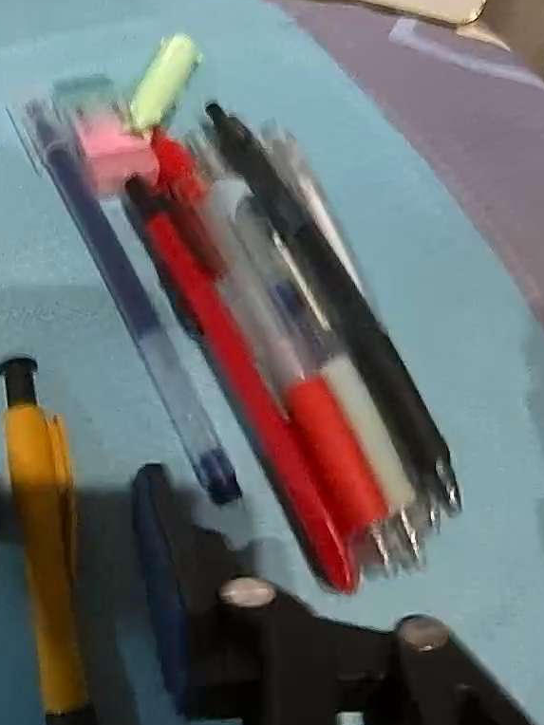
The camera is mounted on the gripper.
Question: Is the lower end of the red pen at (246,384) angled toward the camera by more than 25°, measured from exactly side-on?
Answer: No

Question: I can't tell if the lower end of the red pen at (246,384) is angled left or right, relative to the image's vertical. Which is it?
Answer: Right

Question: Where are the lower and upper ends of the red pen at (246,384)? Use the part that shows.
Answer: (347,593) and (131,180)

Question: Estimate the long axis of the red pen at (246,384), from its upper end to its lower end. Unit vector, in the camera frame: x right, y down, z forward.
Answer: [0.48, 0.84, -0.25]

